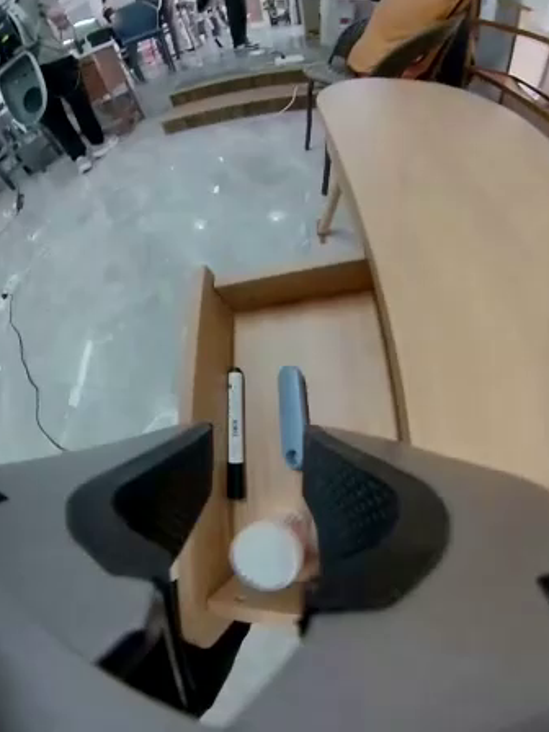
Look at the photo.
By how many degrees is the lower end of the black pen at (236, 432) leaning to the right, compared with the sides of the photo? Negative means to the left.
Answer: 0
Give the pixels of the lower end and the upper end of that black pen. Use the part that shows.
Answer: (236, 500) and (236, 368)
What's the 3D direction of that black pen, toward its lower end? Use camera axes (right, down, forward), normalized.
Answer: [0.04, 0.98, -0.21]
